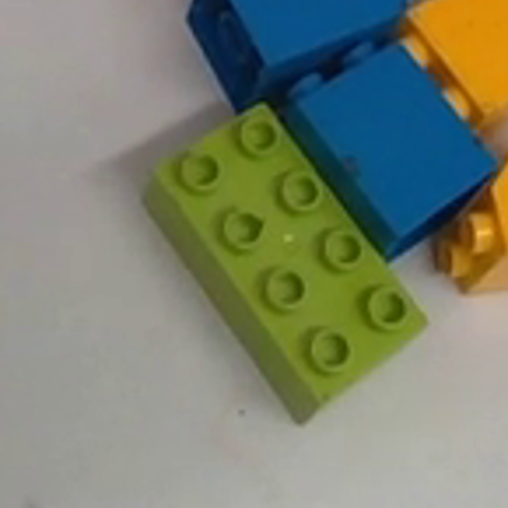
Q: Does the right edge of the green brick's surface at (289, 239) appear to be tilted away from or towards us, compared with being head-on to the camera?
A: away from us
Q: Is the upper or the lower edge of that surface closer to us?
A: the lower edge
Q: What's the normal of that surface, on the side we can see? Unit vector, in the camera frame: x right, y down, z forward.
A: (0.12, -0.26, -0.96)
